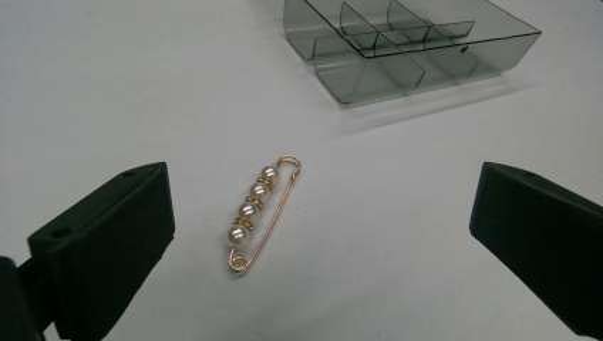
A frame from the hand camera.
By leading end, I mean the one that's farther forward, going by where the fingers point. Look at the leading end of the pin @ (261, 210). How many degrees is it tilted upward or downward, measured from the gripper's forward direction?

32 deg up

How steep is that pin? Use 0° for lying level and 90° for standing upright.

2 deg

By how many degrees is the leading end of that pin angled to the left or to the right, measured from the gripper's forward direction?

21 deg right

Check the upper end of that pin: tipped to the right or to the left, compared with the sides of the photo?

Right

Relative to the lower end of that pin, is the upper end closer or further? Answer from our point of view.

Further

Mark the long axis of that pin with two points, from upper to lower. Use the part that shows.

(289, 153) and (231, 270)

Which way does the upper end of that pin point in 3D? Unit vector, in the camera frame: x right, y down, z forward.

[0.31, -0.72, 0.62]

